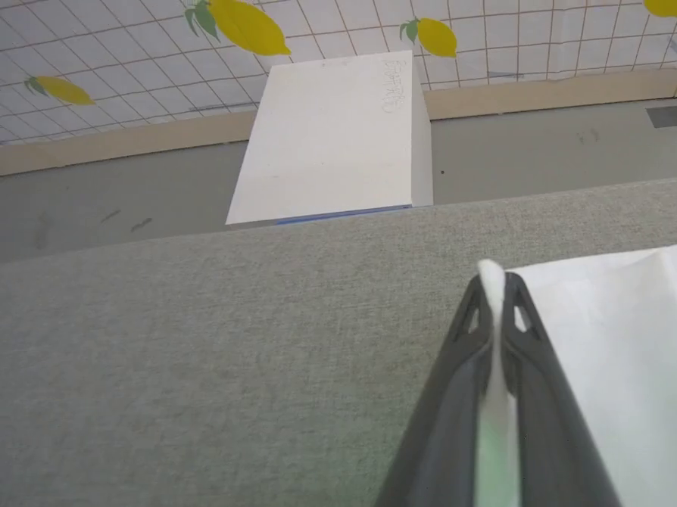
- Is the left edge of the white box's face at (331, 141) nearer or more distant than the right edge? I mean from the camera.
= more distant
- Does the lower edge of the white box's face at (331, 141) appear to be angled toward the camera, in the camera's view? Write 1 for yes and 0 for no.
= 1
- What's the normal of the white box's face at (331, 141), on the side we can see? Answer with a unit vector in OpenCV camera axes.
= (-0.38, -0.45, -0.81)
